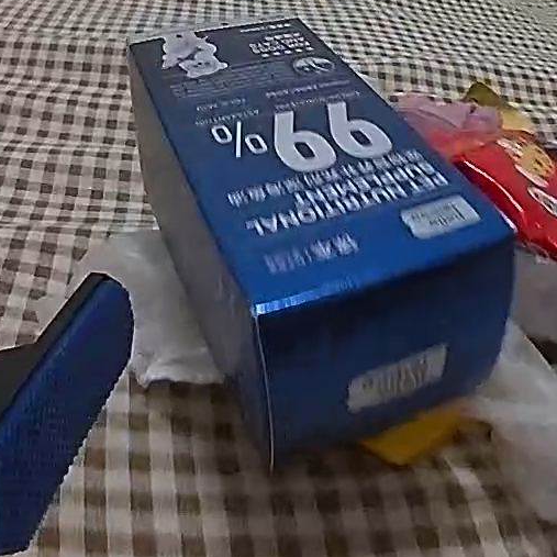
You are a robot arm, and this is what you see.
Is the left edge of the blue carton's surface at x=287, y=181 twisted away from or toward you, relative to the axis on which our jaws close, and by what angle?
5 deg toward me
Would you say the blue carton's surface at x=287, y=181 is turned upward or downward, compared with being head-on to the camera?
upward
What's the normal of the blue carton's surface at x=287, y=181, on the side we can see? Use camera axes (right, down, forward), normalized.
x=-0.02, y=-0.66, z=-0.75
